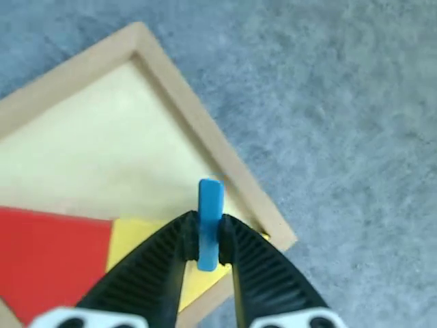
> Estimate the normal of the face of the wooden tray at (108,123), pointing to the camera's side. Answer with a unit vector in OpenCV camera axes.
[0.24, -0.05, -0.97]
